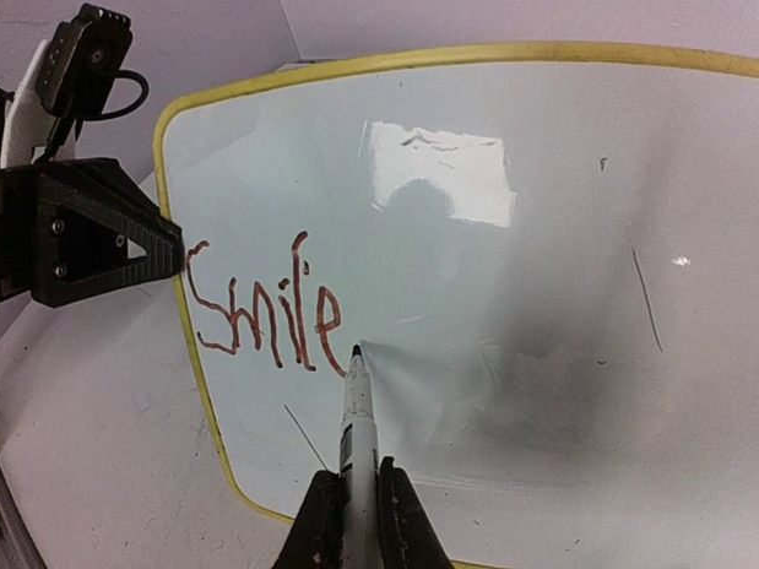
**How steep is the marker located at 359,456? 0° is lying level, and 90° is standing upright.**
34°

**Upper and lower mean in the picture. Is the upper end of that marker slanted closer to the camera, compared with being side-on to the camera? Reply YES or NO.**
NO

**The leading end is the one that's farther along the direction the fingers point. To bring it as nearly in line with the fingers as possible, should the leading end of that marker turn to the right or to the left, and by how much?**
0°

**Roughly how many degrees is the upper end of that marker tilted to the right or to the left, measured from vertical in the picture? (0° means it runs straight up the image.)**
0°

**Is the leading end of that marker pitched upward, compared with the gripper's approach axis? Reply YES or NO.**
NO

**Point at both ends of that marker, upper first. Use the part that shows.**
359,345 and 360,568

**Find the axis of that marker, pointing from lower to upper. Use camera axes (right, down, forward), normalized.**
x=-0.05, y=-0.29, z=0.96

